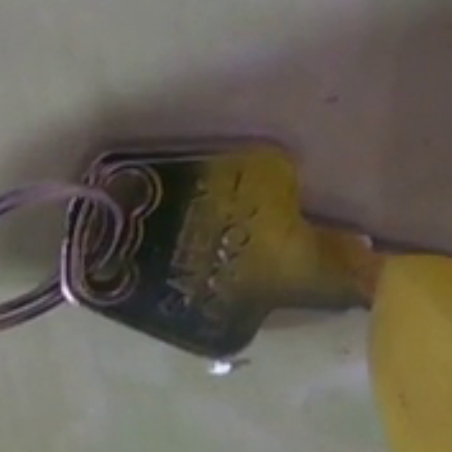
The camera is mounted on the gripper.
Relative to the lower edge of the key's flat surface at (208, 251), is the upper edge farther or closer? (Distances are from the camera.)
closer
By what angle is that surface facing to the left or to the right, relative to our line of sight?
16° right
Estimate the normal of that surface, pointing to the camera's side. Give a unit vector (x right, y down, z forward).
x=0.25, y=0.45, z=-0.85
